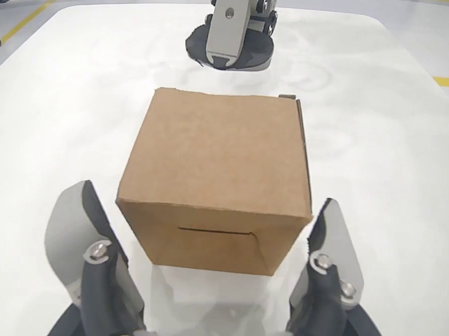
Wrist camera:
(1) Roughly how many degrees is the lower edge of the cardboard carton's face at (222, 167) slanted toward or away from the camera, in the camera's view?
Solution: 41 degrees toward the camera
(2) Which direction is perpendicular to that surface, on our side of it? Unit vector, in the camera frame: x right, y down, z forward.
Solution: (0.03, -0.65, -0.76)
